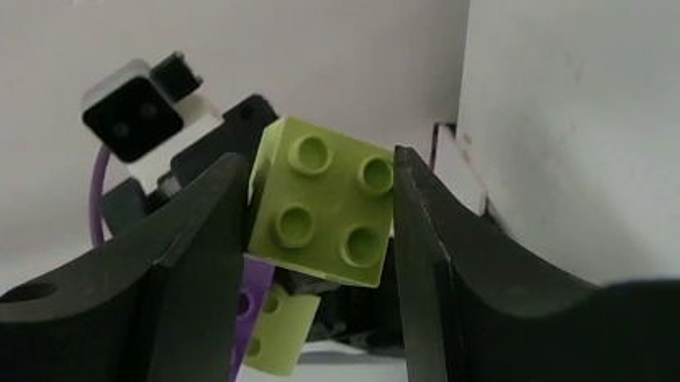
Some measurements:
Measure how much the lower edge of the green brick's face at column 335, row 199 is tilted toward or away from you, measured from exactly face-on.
3° toward me
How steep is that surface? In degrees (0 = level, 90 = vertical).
79°
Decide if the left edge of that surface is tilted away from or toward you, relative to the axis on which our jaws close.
Toward me
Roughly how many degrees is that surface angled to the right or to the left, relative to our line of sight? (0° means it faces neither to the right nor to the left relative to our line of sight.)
15° to the right
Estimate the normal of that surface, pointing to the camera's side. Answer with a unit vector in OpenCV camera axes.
[0.27, -0.06, -0.96]
